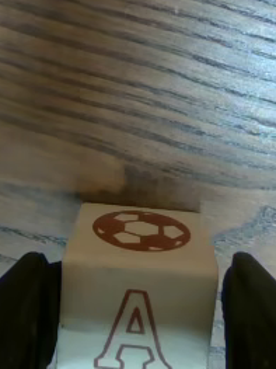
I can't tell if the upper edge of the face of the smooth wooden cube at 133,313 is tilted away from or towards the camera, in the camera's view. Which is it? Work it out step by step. Normal (right, down, forward): x=-0.01, y=0.18, z=-0.98
Result: towards the camera
